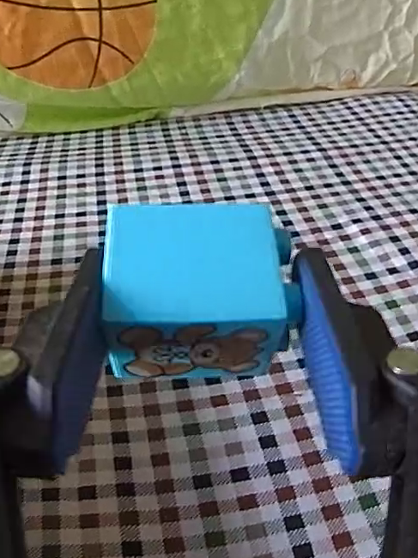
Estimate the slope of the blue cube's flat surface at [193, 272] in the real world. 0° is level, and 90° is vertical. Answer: 23°.
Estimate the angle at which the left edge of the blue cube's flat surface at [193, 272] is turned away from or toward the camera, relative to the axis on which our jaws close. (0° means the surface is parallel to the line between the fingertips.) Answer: 2° toward the camera.
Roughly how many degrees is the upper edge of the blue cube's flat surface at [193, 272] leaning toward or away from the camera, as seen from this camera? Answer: 28° away from the camera.
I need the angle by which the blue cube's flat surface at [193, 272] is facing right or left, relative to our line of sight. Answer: 2° right.
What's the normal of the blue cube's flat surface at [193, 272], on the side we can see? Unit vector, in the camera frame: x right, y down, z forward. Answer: x=0.06, y=-0.46, z=-0.89
